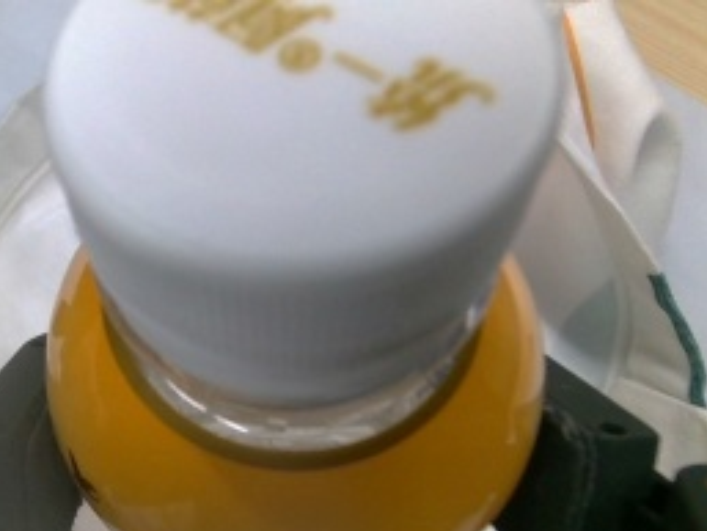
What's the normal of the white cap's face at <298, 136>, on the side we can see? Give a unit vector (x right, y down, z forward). (0.14, -0.39, -0.91)
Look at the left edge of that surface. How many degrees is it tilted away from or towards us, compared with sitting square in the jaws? away from us by 5°
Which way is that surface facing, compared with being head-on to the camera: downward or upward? upward
